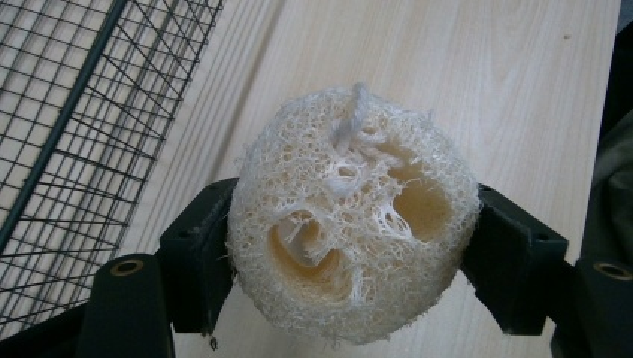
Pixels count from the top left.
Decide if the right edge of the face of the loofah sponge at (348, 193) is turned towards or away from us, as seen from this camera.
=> away
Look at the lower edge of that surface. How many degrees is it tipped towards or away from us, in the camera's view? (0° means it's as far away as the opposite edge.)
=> 2 degrees away
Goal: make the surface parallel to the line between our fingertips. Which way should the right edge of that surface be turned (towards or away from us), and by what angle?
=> turn it 6 degrees towards us
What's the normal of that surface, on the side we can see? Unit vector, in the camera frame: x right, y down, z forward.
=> (0.10, -0.01, -0.99)
